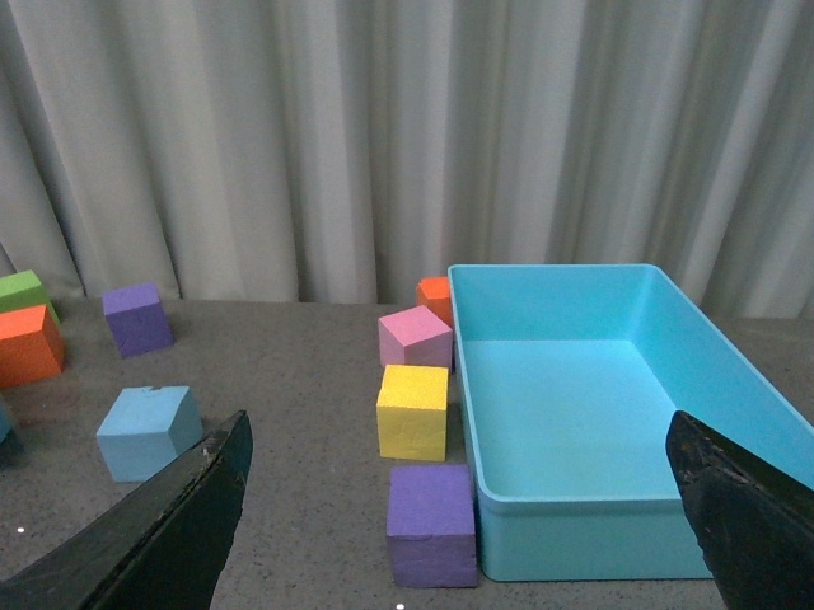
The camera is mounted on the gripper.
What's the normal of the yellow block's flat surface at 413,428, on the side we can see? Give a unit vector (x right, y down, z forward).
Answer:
[-0.11, 0.52, -0.84]
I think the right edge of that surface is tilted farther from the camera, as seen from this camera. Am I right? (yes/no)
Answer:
No.
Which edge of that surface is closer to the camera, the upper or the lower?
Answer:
The upper edge.
